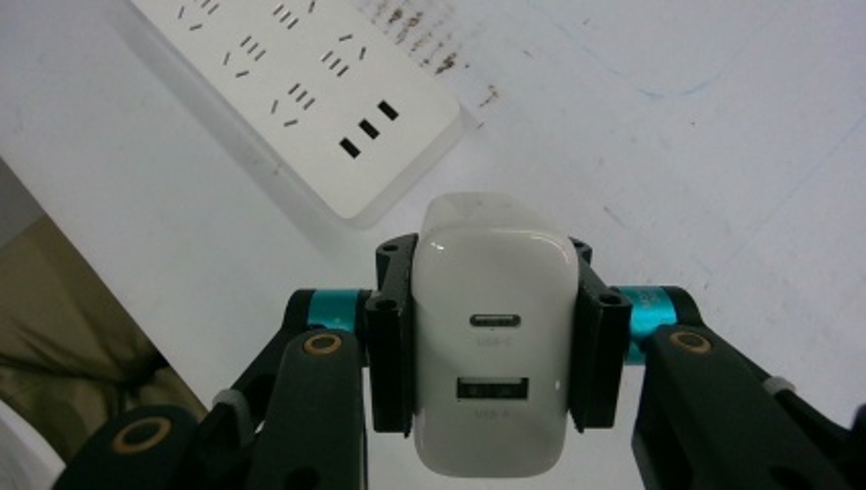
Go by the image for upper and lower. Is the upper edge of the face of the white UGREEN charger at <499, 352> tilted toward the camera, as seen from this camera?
yes
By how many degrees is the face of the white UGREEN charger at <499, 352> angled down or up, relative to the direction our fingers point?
up by 4°
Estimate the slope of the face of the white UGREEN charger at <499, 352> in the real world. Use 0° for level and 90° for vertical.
21°
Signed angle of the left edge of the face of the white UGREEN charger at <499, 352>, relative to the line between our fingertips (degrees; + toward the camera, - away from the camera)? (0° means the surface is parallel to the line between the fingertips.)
-1
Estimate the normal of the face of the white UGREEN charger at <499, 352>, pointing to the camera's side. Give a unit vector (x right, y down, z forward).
x=-0.01, y=0.23, z=-0.97
